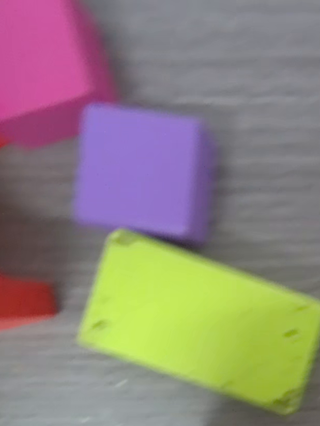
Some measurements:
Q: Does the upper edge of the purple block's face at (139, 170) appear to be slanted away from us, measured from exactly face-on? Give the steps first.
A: Normal (right, down, forward): (-0.40, -0.19, -0.90)
Result: Yes.
